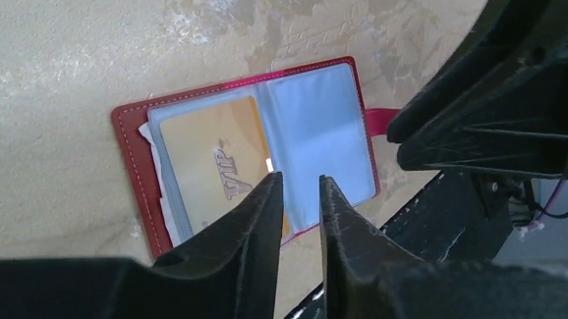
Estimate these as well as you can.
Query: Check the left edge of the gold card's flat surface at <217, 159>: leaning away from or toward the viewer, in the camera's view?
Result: Toward the viewer.
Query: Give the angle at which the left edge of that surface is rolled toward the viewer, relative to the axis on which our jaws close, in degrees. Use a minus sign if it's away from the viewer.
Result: 35
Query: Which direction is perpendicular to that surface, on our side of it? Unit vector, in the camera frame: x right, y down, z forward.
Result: (0.51, 0.00, -0.86)
